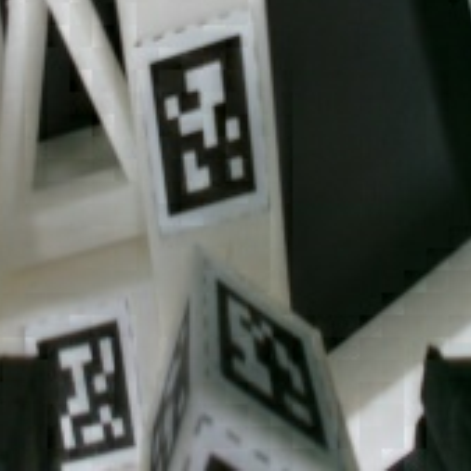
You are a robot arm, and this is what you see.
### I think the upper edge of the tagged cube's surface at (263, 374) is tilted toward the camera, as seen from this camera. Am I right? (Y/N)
N

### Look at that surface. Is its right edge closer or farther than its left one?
farther

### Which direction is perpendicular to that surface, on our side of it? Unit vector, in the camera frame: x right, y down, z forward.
[0.42, -0.84, -0.34]

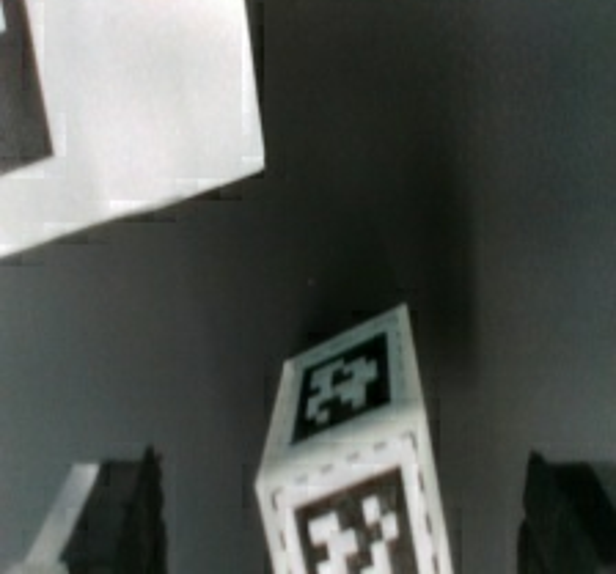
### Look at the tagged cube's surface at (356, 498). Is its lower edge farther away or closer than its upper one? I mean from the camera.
farther away

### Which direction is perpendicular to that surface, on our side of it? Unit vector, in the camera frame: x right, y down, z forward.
[-0.11, 0.31, -0.94]

